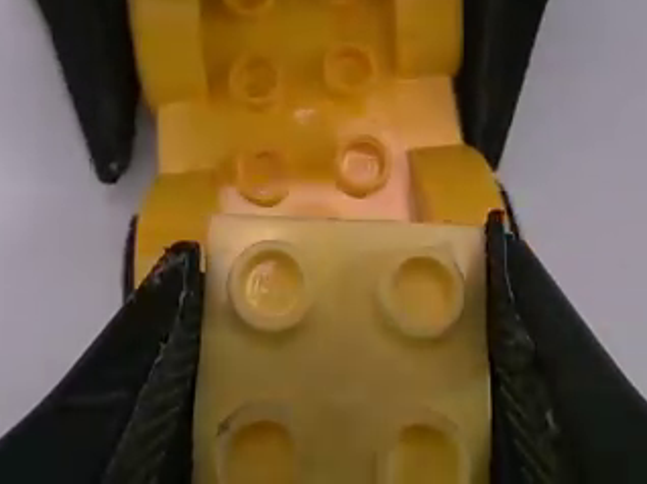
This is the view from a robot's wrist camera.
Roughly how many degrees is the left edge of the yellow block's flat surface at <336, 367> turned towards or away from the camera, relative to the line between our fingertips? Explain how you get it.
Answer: Normal (right, down, forward): [-0.02, -0.02, -1.00]
Line between the fingertips: [1.00, -0.01, 0.00]
Result: 1 deg away
